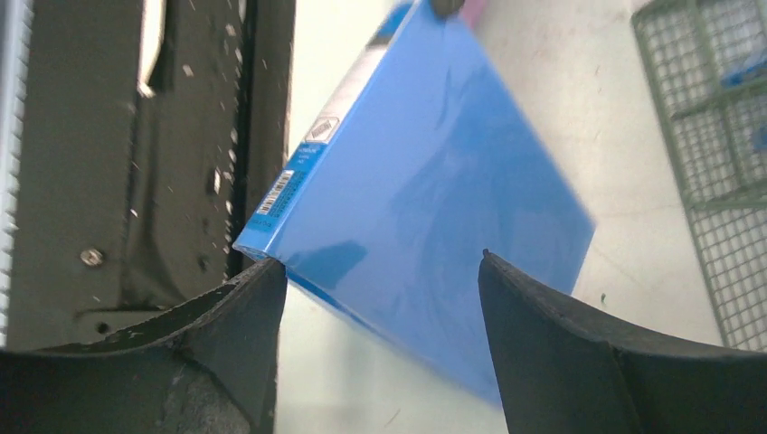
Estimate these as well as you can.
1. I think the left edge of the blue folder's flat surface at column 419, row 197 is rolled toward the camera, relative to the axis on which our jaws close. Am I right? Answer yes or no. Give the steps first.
Normal (right, down, forward): (0.64, 0.01, -0.76)
Line between the fingertips: (1.00, 0.00, 0.00)
Result: Yes
